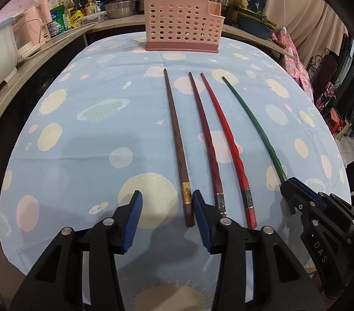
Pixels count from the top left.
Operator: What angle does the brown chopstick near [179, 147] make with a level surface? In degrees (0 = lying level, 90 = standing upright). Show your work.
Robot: Ends: upper [164, 68]; lower [190, 227]
Axis, lower to upper (right, down, forward): x=-0.13, y=-0.88, z=0.46
Up: x=0.08, y=-0.48, z=-0.87
Result: 0°
